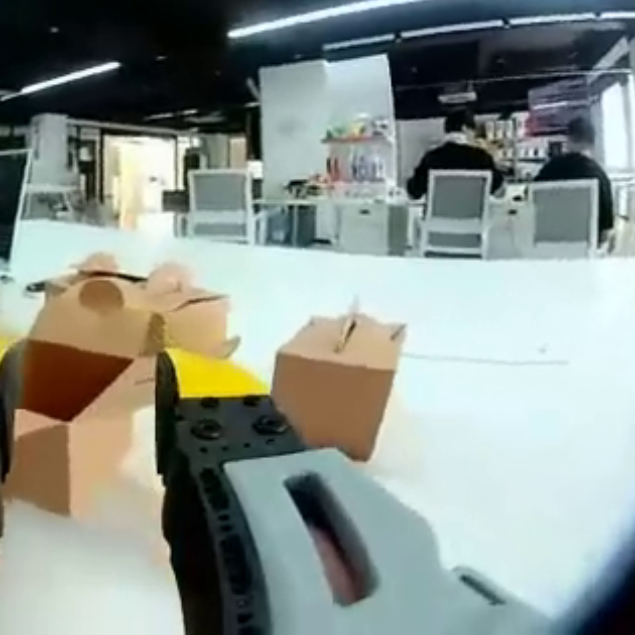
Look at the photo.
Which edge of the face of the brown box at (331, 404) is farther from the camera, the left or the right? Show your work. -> Normal (right, down, forward): [-0.26, 0.29, -0.92]
Result: Left
